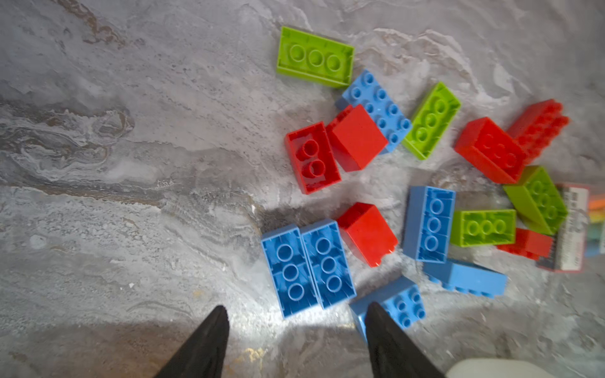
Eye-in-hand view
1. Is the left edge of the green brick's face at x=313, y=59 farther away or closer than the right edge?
Closer
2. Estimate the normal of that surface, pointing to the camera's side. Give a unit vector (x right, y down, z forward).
(0.21, 0.08, -0.97)
